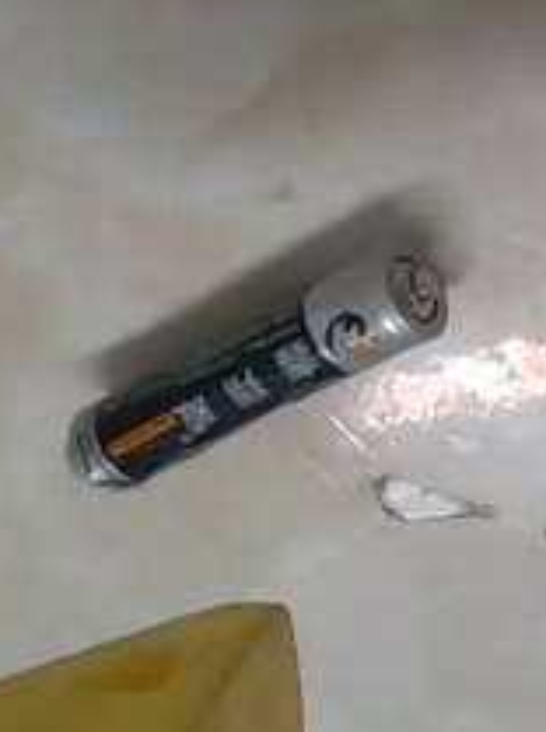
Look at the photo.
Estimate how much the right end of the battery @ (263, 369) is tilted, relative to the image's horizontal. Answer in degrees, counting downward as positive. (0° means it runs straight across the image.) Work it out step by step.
Ends: right (442, 276); left (72, 469)
Result: -27

